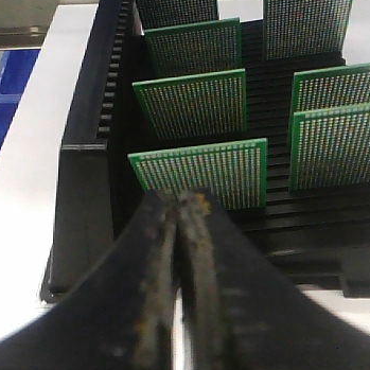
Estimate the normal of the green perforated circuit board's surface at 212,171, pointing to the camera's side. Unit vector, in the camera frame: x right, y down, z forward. x=0.13, y=0.87, z=-0.47
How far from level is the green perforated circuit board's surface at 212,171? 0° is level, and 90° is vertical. 72°
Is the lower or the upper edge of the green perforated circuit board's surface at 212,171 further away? Lower
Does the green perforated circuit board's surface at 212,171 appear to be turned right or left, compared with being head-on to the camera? Right
